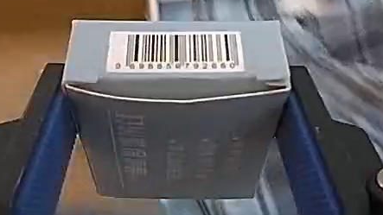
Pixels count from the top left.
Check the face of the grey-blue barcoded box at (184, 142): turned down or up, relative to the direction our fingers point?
Down.
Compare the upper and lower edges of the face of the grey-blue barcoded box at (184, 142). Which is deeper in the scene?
Lower.
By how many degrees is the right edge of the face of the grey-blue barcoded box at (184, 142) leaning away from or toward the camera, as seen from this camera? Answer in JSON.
{"direction": "toward", "degrees": 1}
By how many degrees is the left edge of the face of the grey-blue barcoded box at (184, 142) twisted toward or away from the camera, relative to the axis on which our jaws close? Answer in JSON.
{"direction": "away", "degrees": 2}
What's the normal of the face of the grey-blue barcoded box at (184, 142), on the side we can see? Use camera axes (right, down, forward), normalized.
(0.00, 0.81, -0.58)
